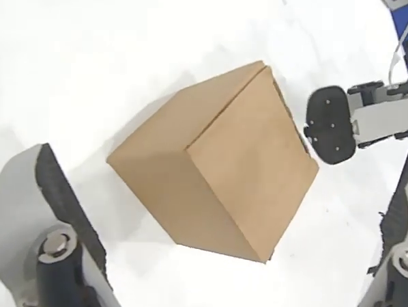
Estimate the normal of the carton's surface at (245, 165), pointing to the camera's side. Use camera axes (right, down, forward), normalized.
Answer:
[0.65, -0.06, -0.76]
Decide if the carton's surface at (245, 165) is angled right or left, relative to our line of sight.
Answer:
Right.
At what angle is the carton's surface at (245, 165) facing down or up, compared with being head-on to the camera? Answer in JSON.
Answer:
{"direction": "up", "degrees": 3}
